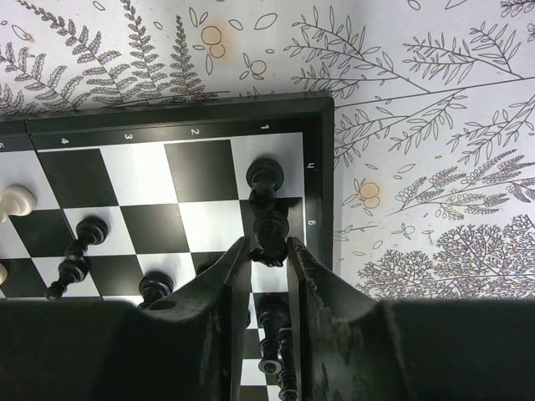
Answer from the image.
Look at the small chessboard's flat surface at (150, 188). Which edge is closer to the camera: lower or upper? The upper edge.
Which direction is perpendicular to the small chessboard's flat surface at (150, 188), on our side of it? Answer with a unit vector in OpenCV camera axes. [-0.05, 0.48, -0.87]
